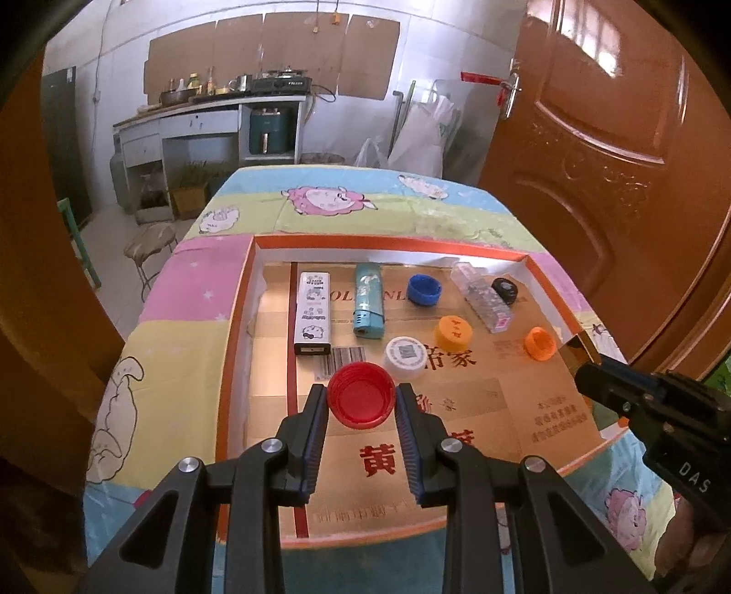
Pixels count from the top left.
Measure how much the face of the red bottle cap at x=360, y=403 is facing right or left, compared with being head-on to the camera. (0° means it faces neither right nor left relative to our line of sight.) Right by 5°
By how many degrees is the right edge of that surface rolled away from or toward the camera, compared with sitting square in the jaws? Away from the camera by 5°
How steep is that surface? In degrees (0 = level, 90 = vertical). 20°
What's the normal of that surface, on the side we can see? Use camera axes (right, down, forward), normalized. x=0.10, y=-0.47, z=-0.88
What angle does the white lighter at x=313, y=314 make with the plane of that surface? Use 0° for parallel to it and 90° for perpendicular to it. 19°
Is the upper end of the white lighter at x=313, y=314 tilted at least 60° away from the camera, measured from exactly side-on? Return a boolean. False
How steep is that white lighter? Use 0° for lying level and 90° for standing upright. 0°
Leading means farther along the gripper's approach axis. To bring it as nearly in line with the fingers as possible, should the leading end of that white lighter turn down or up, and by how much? Turn it down by 33°
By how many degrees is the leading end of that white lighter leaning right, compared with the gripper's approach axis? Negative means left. -7
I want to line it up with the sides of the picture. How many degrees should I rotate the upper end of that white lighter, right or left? Turn it left by 1°
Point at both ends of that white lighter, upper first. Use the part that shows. x=314, y=272 and x=312, y=355
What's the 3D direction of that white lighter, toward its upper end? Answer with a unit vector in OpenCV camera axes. x=-0.12, y=-0.68, z=0.72
